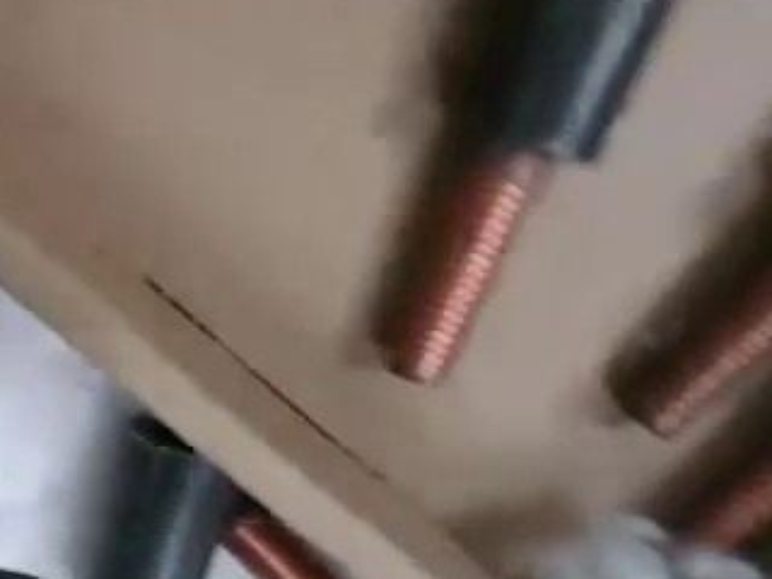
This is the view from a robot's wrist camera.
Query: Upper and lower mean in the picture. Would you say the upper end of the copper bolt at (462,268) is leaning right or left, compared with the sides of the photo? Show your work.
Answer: Ends: upper (515,147); lower (412,381)
Result: right
